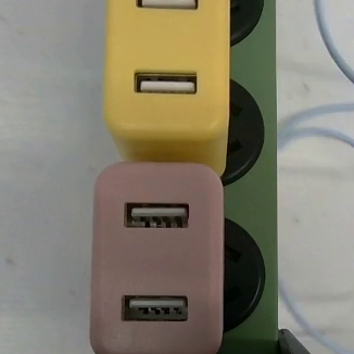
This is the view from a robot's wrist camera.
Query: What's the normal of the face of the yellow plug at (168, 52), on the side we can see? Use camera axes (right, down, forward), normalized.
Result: (-0.01, -0.27, -0.96)
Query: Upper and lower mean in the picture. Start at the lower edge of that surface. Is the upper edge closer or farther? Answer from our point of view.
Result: farther
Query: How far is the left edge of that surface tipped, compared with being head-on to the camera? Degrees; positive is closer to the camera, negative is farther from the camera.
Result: -1
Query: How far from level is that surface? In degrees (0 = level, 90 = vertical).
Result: 19°
